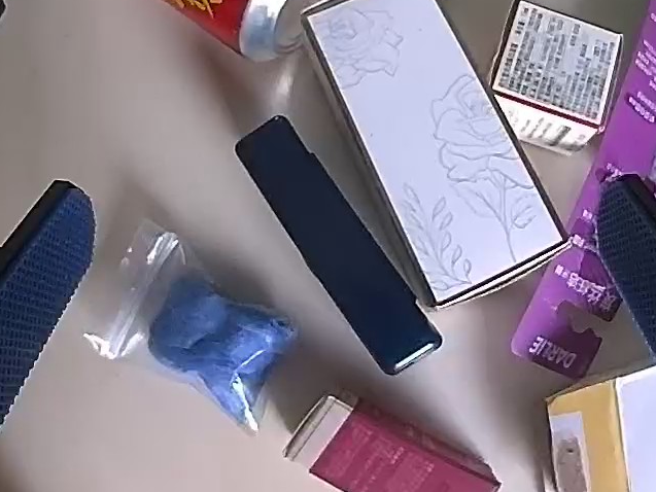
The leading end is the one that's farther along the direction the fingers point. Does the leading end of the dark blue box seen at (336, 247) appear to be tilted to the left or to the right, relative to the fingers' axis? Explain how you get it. Ends: upper (255, 129); lower (420, 361)
Axis, lower to upper (right, down, forward): [-0.56, -0.82, 0.14]
Fingers: [0.02, -0.59, 0.81]
Result: Left.
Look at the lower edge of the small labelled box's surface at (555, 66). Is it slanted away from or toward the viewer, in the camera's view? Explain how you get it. Normal (right, down, forward): [-0.08, -0.10, -0.99]
Result: Toward.
